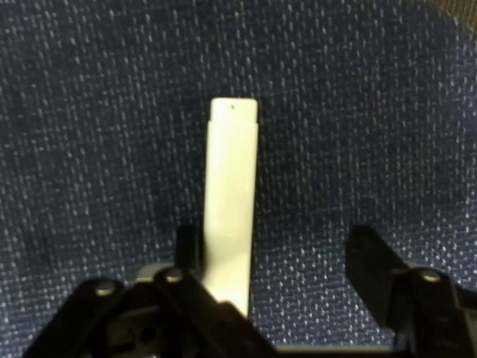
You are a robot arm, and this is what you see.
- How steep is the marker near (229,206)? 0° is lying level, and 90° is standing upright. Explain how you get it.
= Ends: upper (234,98); lower (224,315)
Axis, lower to upper (right, down, forward): (0.05, -0.98, -0.20)
Up: (0.17, 0.20, -0.97)
Result: 0 degrees
